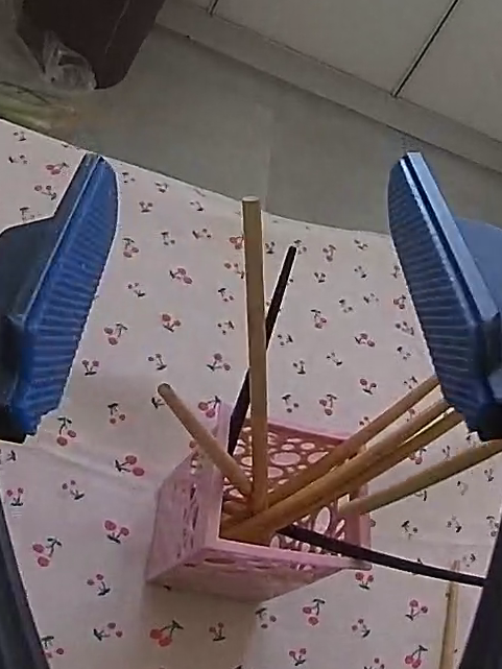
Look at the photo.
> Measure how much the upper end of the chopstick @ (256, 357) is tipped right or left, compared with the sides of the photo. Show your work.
Ends: upper (252, 198); lower (261, 512)
Result: 2° left
